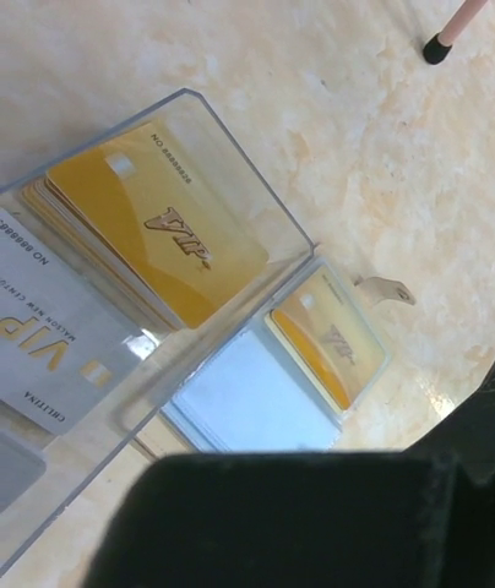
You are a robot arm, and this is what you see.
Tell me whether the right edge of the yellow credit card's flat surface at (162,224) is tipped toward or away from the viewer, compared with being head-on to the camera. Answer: Away.
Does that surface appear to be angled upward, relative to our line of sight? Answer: Yes.
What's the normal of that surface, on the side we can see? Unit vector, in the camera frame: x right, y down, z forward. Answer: (0.55, -0.10, -0.83)
